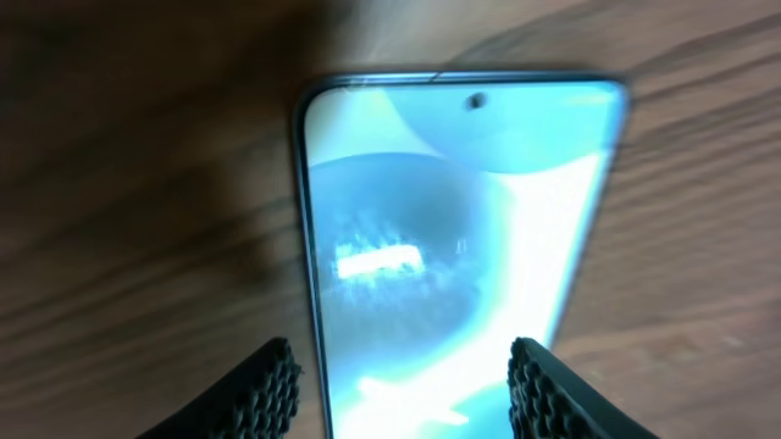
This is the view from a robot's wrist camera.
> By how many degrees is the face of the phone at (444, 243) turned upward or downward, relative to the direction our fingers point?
4° down.
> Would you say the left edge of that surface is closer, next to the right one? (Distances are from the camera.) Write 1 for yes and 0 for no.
1
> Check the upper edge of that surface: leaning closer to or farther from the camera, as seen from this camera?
Closer.
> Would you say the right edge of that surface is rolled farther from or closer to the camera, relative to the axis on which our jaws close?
Farther.
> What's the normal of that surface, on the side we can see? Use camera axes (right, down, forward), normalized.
[0.22, 0.49, -0.84]
